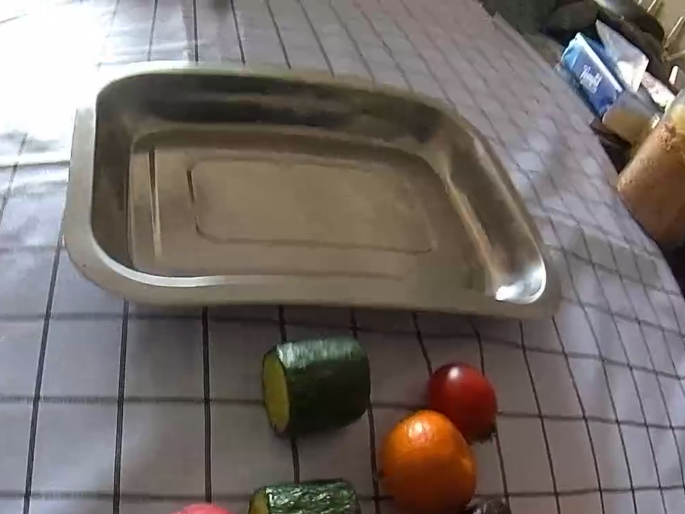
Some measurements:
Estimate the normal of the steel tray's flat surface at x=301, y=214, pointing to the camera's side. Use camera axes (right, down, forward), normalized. (0.32, -0.62, -0.71)
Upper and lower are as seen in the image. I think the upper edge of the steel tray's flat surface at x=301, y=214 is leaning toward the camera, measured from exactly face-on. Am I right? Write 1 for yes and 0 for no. 0
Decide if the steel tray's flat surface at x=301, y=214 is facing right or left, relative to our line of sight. right
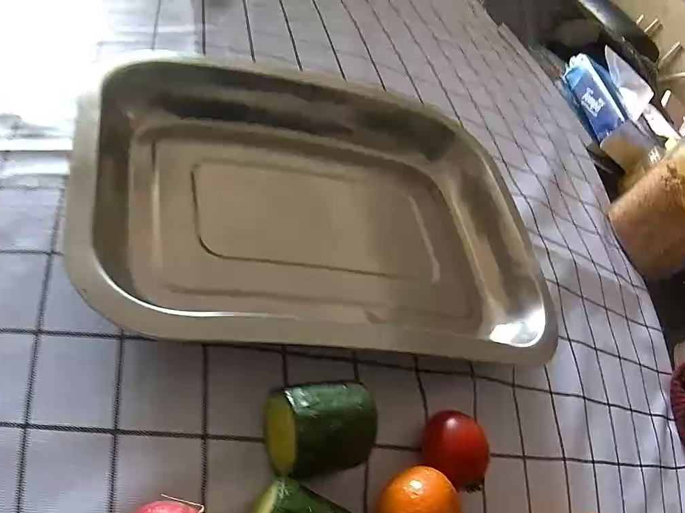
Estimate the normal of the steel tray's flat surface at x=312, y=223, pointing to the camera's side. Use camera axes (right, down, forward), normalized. (0.42, -0.55, -0.72)
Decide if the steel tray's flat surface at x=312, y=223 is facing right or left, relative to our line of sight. right
